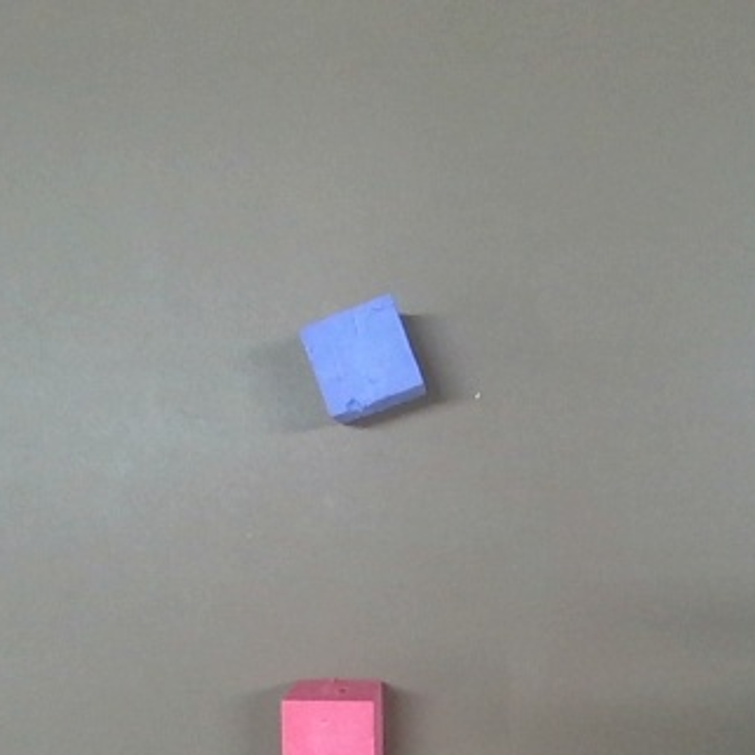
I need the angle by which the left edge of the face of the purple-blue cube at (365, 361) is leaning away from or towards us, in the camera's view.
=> away from us by 4°
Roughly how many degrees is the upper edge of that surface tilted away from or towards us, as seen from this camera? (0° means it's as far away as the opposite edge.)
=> away from us by 5°
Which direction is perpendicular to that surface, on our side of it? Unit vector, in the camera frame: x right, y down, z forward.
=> x=-0.06, y=-0.07, z=-1.00
